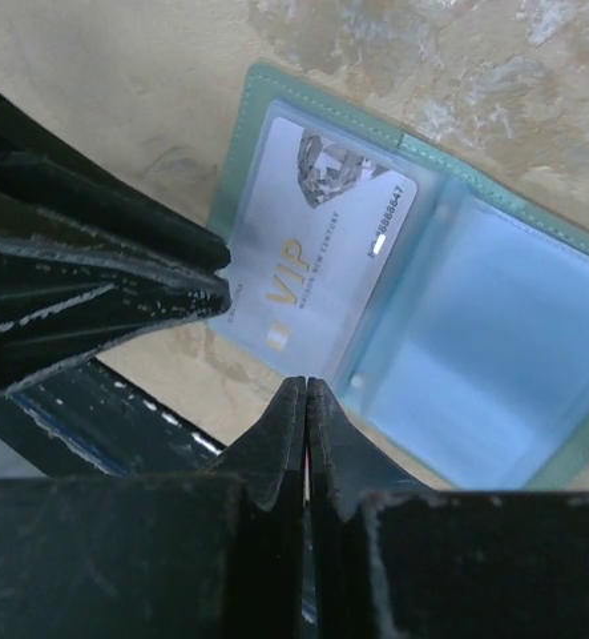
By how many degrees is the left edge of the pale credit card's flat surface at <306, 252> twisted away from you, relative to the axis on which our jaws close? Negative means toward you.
30

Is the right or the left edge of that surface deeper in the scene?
the left edge

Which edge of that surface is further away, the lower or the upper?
the lower edge

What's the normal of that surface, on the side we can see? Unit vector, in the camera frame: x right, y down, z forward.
[-0.53, 0.28, -0.80]

